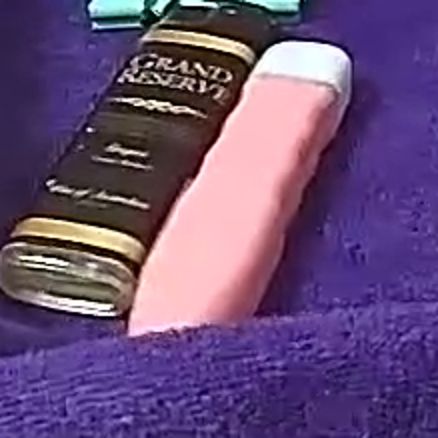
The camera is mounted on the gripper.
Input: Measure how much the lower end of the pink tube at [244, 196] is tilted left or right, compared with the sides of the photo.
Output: Left by 28 degrees.
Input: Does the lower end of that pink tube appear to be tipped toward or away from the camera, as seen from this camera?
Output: Toward.
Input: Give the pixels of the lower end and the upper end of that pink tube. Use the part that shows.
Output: [165, 352] and [328, 43]
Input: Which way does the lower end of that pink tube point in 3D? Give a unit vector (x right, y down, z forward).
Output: x=-0.32, y=0.62, z=-0.72
